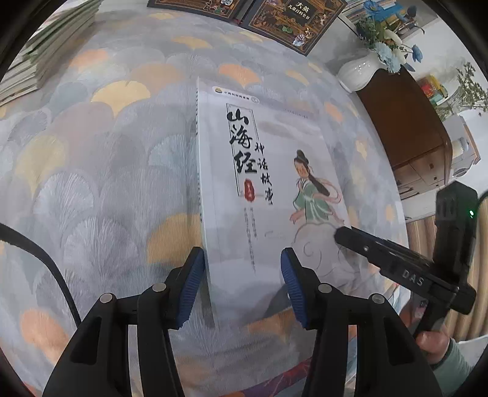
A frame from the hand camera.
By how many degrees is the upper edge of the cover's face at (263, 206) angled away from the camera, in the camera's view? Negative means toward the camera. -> 17
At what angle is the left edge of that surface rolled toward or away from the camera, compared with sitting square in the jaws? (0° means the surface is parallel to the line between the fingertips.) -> 24 degrees toward the camera
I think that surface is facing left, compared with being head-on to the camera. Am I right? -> No
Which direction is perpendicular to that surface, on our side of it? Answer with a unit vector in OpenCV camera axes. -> x=0.44, y=-0.29, z=-0.85
